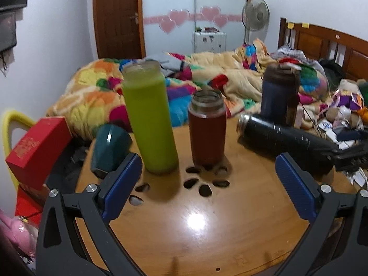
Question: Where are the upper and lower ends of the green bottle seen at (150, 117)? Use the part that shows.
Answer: (142, 61) and (163, 172)

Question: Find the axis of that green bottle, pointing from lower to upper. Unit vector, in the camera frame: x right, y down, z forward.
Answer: [-0.07, -0.79, -0.60]

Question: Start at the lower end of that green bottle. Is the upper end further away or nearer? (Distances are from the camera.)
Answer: nearer

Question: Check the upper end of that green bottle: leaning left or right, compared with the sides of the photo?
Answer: left

